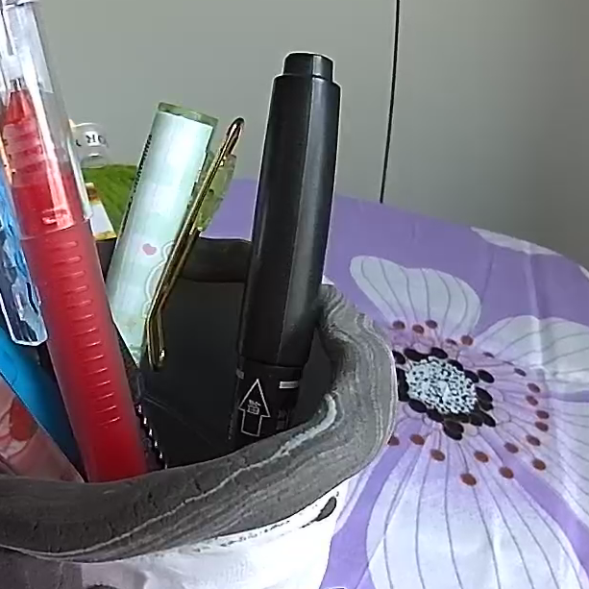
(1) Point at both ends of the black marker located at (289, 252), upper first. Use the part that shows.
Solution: (309, 53) and (258, 452)
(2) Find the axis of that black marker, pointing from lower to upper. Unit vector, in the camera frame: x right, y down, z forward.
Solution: [0.15, -0.99, 0.03]
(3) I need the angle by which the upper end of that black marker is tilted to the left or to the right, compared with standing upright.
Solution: 3 deg to the right.
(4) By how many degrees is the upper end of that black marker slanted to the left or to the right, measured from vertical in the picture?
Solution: 7 deg to the right.
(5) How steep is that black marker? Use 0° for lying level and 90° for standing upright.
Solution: 60 deg.
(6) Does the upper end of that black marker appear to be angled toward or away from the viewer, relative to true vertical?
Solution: Away from the viewer.
